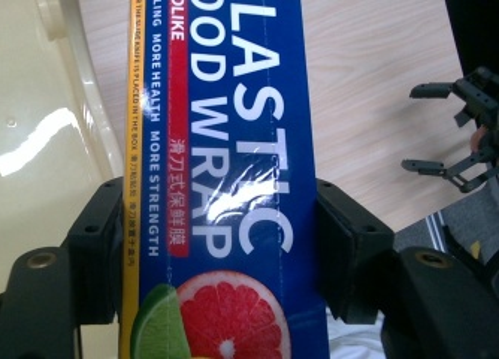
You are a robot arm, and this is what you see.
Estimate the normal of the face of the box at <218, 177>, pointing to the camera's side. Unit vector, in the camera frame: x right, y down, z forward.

[0.26, -0.24, -0.94]

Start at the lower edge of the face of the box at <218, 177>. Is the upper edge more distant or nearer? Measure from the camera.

More distant

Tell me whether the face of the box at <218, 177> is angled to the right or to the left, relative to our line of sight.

To the right

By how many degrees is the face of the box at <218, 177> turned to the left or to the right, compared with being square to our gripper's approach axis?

To the right by 4°

